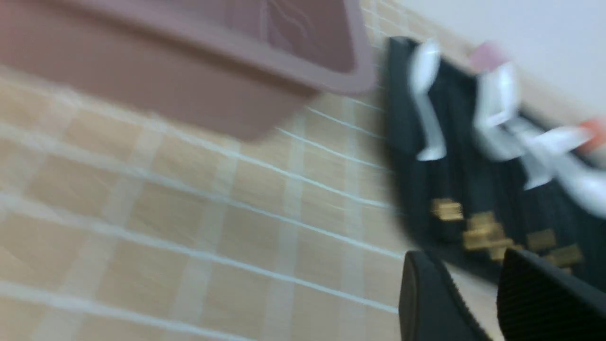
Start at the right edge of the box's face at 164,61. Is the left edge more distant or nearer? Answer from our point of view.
More distant
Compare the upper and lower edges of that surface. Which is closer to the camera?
The upper edge
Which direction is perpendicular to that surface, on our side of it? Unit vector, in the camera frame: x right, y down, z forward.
x=-0.07, y=0.91, z=-0.41
